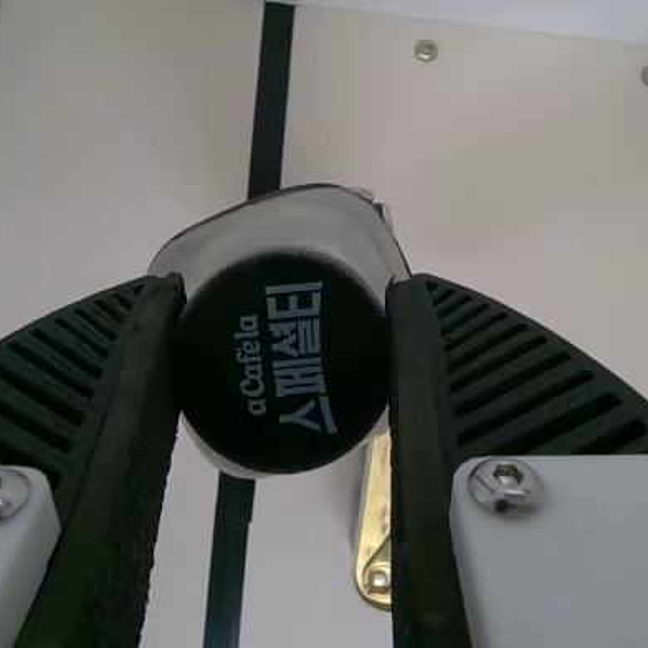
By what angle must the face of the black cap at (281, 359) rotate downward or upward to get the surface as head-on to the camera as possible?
Turn it 23° up.
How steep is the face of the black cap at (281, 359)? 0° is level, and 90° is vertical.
21°.
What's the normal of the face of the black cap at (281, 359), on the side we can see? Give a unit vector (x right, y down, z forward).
[0.01, 0.34, -0.94]
